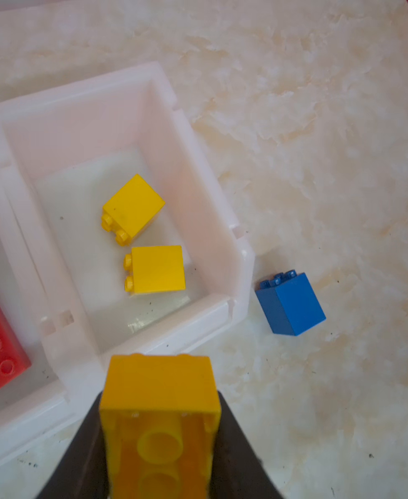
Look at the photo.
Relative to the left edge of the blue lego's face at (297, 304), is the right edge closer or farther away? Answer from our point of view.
Farther away

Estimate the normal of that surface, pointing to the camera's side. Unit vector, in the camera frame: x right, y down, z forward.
(0.32, -0.21, -0.92)

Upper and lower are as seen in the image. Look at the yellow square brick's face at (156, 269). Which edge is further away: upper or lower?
Upper

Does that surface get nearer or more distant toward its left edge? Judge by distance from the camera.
Nearer

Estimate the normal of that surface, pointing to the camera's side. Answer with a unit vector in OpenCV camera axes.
(0.36, -0.21, -0.91)

